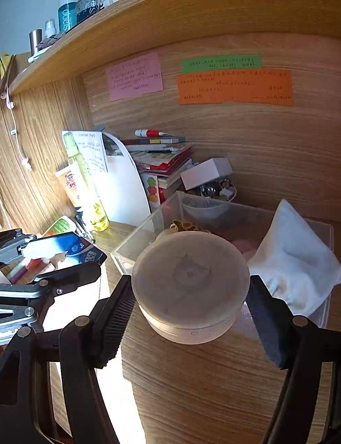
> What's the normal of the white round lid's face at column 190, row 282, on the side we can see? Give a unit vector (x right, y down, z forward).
(-0.09, -0.74, -0.67)
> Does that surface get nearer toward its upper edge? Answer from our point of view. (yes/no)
No
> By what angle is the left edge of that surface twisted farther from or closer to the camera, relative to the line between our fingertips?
Farther by 2 deg
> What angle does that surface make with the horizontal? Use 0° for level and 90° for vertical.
8 deg
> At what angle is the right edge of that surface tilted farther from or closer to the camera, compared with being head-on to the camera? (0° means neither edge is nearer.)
Closer by 2 deg
